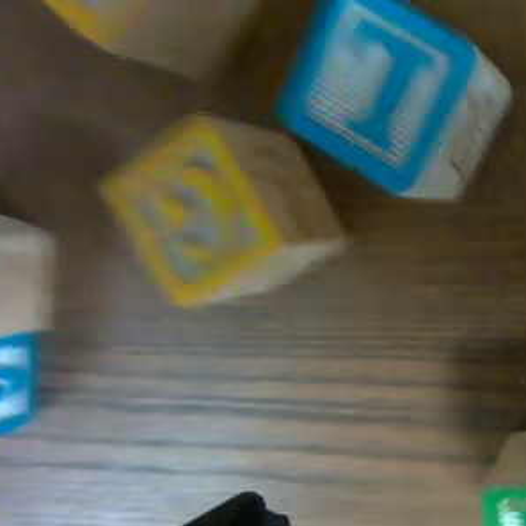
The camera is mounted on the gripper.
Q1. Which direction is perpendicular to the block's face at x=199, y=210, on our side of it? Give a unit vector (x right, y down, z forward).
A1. (-0.56, 0.09, -0.83)

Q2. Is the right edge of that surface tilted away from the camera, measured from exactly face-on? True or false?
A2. false

